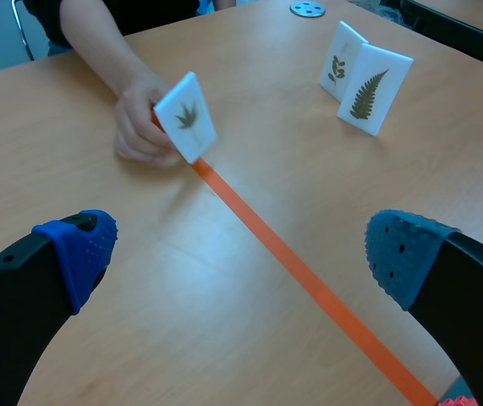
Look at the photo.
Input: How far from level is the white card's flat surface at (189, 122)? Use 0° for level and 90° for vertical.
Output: 77 degrees
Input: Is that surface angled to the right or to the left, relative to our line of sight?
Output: right
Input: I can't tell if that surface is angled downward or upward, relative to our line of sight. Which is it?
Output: down
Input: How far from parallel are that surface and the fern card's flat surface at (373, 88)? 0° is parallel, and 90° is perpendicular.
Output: 82 degrees
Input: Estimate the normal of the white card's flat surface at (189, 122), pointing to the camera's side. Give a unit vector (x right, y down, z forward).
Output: [0.86, 0.29, -0.42]
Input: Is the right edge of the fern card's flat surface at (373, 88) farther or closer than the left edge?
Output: closer
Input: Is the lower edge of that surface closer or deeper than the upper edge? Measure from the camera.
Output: deeper
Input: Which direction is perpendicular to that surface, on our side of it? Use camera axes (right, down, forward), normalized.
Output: [-0.63, 0.51, -0.59]
